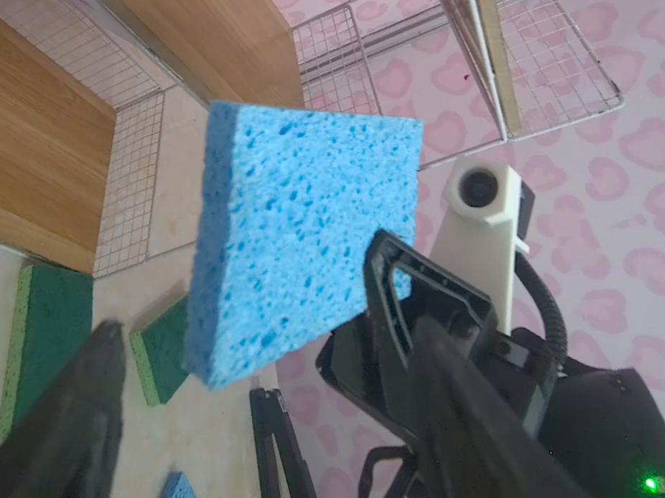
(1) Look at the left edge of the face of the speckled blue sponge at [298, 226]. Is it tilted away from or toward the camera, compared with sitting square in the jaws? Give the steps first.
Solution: Normal (right, down, forward): [0.82, 0.26, -0.52]
Line between the fingertips: [0.99, -0.03, 0.15]
Result: toward
